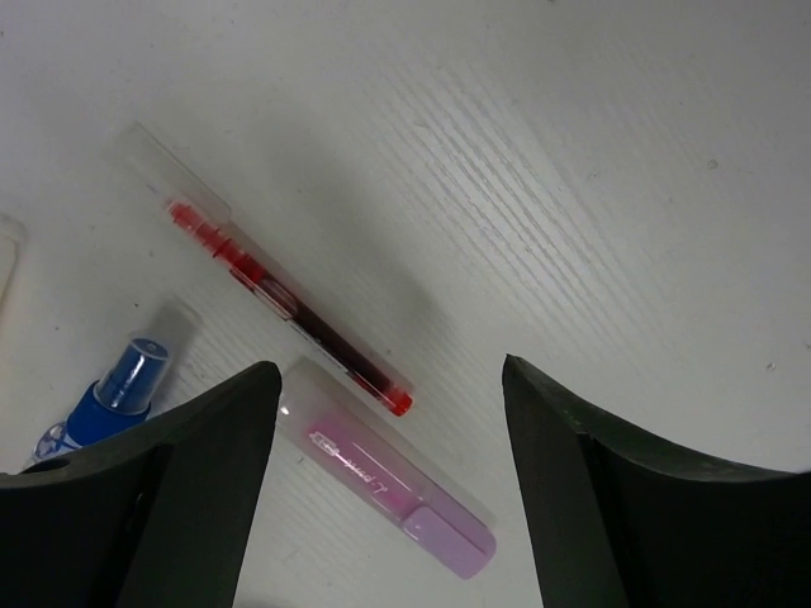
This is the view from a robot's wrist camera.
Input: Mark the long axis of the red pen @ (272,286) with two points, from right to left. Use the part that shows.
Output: (403,414) and (120,136)
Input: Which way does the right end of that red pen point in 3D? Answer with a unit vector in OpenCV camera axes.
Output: (0.68, 0.71, 0.19)
